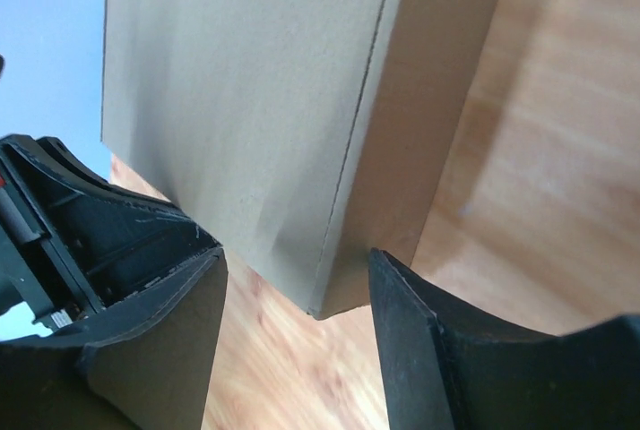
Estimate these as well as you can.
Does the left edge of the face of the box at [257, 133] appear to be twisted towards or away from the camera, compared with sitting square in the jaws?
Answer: Away from the camera
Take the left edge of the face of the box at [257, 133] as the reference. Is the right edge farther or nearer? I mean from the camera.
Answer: Nearer
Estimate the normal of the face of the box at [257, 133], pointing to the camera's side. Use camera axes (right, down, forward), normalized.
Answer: [-0.68, 0.11, -0.72]
